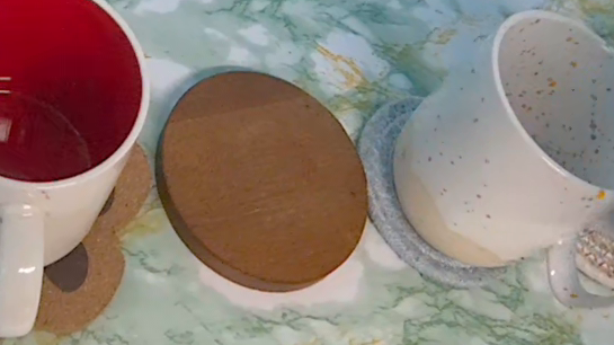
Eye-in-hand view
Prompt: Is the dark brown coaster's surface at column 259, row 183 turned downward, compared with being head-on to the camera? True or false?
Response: false

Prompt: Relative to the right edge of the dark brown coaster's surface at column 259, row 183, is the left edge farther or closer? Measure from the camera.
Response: closer

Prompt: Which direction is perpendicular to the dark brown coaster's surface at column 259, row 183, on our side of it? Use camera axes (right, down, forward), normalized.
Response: x=0.44, y=-0.46, z=-0.78

